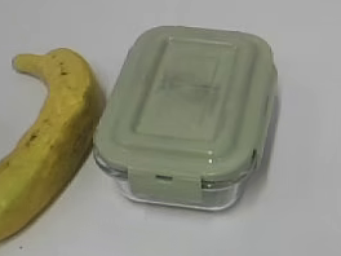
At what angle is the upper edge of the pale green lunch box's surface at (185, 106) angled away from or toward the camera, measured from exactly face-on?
48 deg away.
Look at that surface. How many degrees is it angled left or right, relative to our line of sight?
5 deg left.
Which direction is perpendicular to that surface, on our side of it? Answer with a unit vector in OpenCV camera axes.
(-0.08, -0.72, -0.69)
